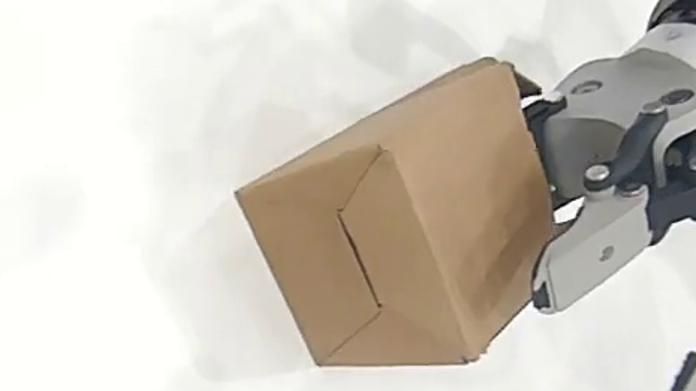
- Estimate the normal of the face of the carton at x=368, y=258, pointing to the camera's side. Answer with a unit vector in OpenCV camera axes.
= (-0.57, 0.37, -0.73)
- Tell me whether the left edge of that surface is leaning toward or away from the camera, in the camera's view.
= away
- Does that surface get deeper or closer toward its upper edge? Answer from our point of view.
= closer
